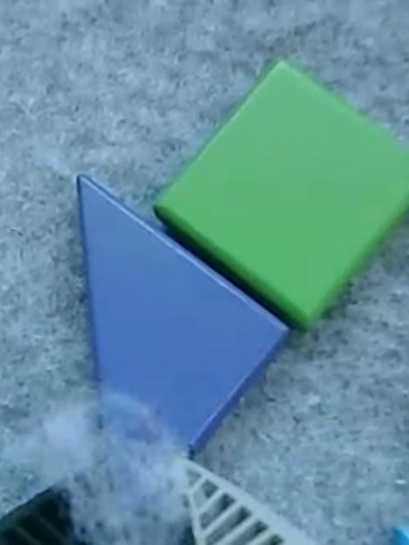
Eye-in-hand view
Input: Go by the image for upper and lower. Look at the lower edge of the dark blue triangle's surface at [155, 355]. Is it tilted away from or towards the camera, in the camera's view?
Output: Towards.
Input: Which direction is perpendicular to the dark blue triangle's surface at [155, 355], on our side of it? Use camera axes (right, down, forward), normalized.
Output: [0.02, -0.33, -0.94]
